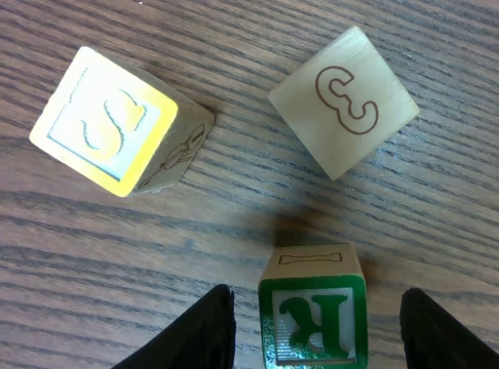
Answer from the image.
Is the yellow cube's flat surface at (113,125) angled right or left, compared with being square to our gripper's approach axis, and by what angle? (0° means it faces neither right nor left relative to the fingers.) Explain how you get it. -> Normal (right, down, forward): (-0.20, 0.11, -0.97)
Fingers: (0.21, -0.42, 0.88)
Result: 1° right
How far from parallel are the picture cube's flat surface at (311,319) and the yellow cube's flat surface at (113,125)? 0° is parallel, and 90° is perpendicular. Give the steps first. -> Normal (right, down, forward): (-0.19, 0.02, -0.98)
Other normal: (-0.20, 0.11, -0.97)
Result: 5°
